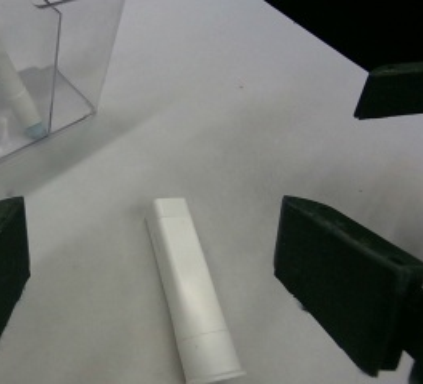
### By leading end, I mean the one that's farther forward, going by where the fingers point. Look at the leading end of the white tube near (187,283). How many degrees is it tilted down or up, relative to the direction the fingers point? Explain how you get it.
Ends: upper (163,197); lower (214,381)
Axis, lower to upper (right, down, forward): (-0.30, -0.82, 0.49)
Fingers: (-0.23, -0.30, 0.93)
Result: 38 deg up

